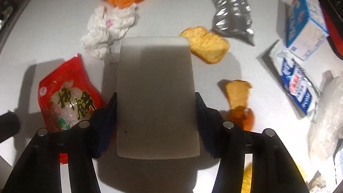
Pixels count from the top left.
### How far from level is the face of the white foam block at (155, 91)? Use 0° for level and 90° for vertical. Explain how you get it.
Normal (right, down, forward): [0.09, -0.23, -0.97]
Up: [-0.01, -0.26, -0.97]
Result: 6 degrees.

